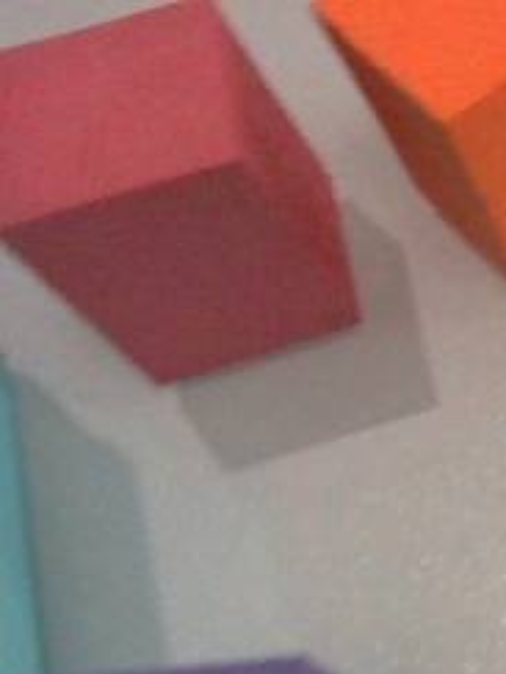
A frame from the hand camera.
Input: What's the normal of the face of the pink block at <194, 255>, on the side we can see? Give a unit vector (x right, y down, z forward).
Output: x=0.11, y=0.74, z=-0.66
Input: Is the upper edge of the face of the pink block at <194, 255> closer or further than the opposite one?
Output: Closer
